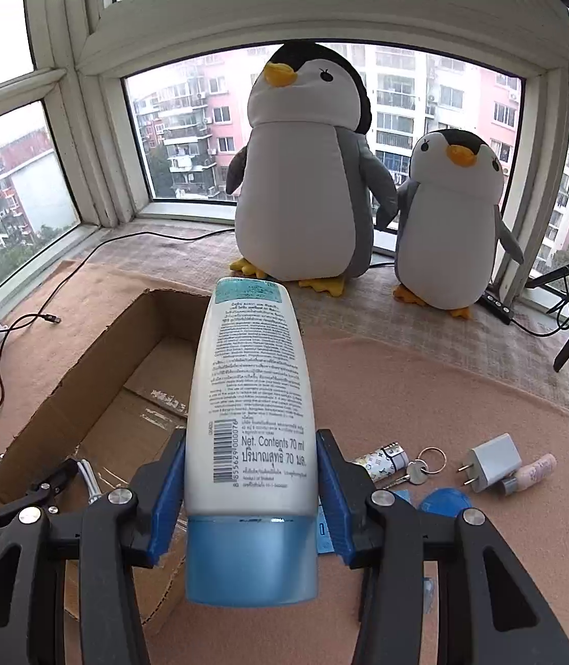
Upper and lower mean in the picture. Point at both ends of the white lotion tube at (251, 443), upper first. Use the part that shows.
(253, 278) and (249, 606)
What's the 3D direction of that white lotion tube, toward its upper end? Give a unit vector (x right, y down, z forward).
[-0.05, -0.80, 0.60]
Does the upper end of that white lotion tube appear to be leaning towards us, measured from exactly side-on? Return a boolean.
false
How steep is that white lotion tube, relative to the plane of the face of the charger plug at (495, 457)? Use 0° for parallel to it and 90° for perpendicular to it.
7 deg
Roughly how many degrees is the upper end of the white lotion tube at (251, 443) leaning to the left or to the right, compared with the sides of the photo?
1 deg right
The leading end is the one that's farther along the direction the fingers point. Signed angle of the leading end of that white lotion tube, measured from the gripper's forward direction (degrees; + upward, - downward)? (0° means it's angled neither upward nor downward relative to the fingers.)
42
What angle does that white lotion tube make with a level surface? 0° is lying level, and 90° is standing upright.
8 deg
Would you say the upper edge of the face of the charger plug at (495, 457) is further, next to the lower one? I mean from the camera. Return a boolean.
true
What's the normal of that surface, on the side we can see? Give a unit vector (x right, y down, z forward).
[0.00, -0.70, -0.71]
